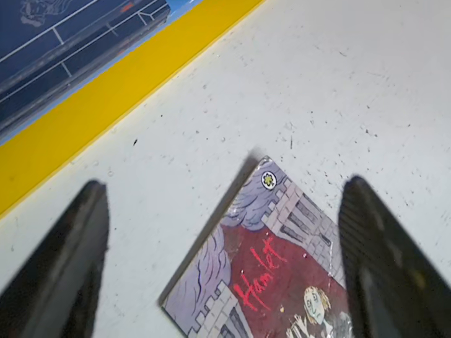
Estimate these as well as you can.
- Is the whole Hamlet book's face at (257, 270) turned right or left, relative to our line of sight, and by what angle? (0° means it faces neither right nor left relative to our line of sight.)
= 18° right.
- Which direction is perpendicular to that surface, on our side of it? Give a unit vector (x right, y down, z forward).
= [0.24, -0.16, -0.96]
